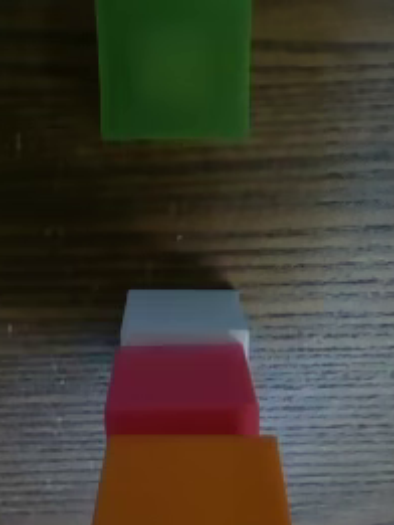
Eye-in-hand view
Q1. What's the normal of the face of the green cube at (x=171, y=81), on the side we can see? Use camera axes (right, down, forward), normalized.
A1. [0.05, 0.27, -0.96]

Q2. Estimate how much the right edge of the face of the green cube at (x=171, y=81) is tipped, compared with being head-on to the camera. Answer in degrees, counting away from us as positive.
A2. 1

